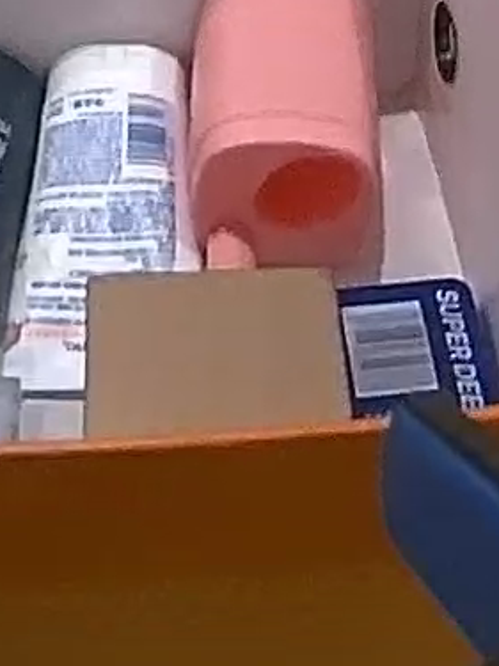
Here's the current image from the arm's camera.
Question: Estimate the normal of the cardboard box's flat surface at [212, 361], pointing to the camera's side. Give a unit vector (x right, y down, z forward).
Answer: (0.01, -0.60, -0.80)

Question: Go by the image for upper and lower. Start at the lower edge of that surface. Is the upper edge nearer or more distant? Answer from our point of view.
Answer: More distant

